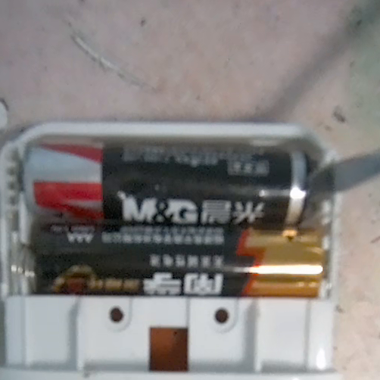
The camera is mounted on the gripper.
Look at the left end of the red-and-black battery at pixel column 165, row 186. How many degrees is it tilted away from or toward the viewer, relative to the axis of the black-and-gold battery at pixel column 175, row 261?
1 deg away.

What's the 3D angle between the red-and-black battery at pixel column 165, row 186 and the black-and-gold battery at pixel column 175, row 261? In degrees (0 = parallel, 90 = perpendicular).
2 deg.

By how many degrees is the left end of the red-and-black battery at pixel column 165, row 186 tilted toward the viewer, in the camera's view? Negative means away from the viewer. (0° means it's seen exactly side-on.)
0

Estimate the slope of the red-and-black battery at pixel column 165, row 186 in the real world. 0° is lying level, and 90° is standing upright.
0 deg.

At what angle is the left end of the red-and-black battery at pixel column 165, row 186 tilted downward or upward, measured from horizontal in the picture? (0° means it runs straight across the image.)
4 deg up.

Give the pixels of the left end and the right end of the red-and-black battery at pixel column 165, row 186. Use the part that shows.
column 23, row 177 and column 306, row 195

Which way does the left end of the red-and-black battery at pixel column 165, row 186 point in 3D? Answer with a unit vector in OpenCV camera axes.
[-1.00, -0.07, -0.05]

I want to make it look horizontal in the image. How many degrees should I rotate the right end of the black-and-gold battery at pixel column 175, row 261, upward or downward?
Turn it 2 deg up.

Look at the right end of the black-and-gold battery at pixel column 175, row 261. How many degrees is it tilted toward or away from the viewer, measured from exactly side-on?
3 deg away.

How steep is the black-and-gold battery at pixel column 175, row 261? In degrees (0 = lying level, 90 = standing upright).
1 deg.

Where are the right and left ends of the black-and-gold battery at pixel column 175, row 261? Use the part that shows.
column 326, row 266 and column 26, row 257

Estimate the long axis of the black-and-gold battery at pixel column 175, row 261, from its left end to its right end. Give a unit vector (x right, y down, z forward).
[1.00, 0.04, 0.07]

